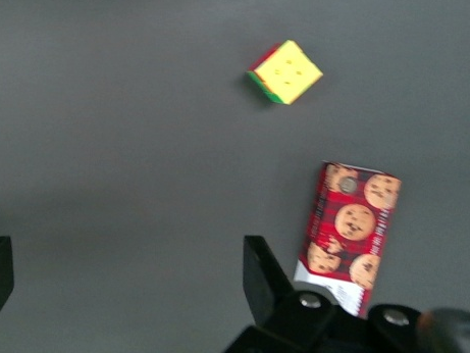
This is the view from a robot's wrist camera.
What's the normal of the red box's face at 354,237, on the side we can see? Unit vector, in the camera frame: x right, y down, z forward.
[0.18, 0.25, -0.95]
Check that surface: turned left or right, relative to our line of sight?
Right
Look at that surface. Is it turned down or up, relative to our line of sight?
Down
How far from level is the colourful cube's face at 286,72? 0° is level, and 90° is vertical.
6 deg
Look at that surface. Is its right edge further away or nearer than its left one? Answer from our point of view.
Further away
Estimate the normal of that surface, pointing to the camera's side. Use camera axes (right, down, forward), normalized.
[0.09, 0.25, -0.96]
